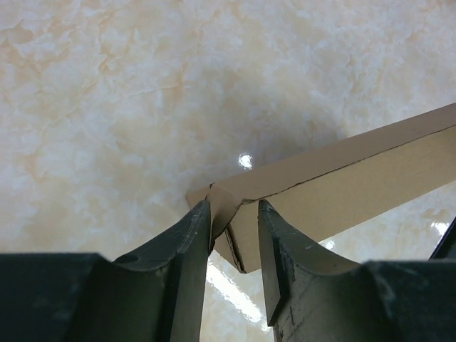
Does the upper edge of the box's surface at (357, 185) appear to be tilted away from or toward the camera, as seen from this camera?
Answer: toward
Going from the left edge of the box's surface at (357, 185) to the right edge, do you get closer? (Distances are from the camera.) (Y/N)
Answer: N
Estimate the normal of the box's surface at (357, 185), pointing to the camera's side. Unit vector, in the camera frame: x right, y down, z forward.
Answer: x=0.33, y=0.21, z=-0.92
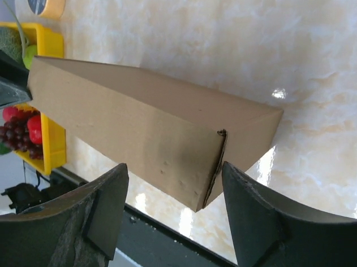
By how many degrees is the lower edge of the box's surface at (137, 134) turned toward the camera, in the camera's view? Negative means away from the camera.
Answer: -8
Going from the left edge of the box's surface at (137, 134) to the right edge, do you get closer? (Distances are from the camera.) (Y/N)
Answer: Y
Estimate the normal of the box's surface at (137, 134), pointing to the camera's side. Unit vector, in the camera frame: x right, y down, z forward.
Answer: x=-0.59, y=0.09, z=-0.80
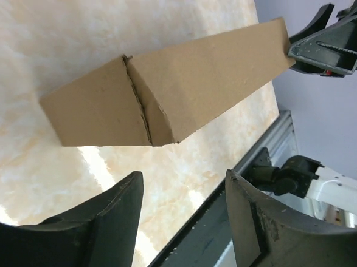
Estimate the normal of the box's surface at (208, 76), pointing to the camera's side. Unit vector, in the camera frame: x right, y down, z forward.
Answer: x=0.62, y=-0.22, z=-0.75
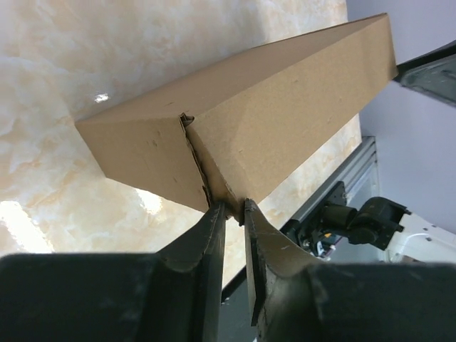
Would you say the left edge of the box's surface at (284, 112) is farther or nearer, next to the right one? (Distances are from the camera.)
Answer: nearer
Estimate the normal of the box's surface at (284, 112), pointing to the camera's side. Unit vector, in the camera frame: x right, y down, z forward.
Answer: x=0.65, y=0.04, z=-0.76
